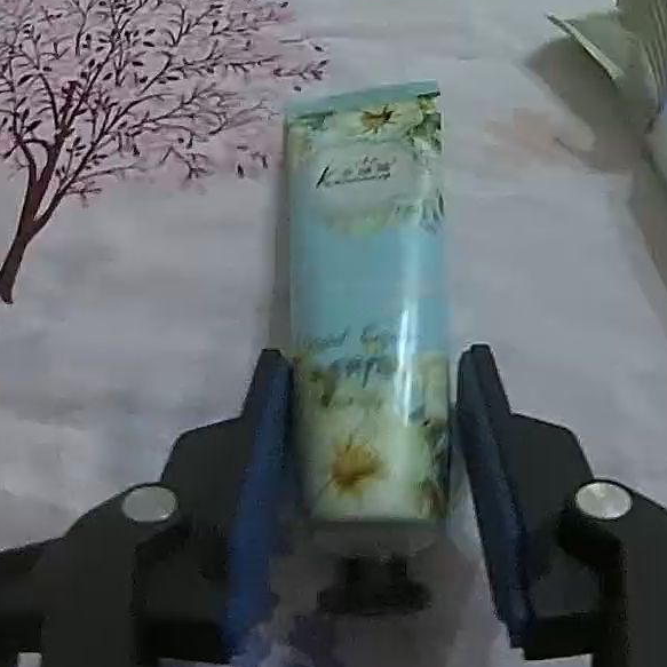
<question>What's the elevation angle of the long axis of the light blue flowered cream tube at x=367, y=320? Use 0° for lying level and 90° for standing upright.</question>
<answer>3 deg</answer>
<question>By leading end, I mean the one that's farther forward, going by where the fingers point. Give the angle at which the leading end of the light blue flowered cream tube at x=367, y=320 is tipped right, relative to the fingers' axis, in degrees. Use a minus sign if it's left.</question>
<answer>-2</answer>
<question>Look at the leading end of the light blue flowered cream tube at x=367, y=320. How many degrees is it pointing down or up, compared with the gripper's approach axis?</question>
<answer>35 deg up</answer>
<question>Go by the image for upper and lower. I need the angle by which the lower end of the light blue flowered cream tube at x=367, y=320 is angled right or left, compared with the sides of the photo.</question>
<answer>1 deg right</answer>
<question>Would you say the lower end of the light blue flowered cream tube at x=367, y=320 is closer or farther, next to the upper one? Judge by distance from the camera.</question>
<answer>closer</answer>
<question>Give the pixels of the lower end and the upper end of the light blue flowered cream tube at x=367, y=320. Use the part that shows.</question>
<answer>x=372, y=555 and x=362, y=84</answer>
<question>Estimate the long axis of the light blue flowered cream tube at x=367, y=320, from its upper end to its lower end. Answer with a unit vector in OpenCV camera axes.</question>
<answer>(-0.01, 0.87, -0.49)</answer>
